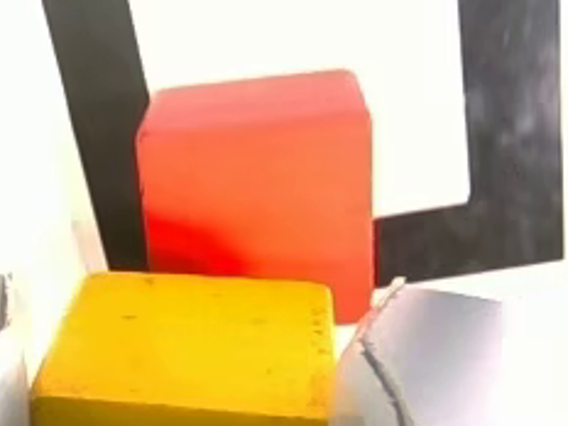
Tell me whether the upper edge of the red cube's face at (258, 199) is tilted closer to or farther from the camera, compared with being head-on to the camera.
Closer
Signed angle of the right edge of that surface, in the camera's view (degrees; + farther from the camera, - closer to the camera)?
-1
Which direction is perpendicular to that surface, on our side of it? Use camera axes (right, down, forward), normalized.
x=0.00, y=0.32, z=-0.95
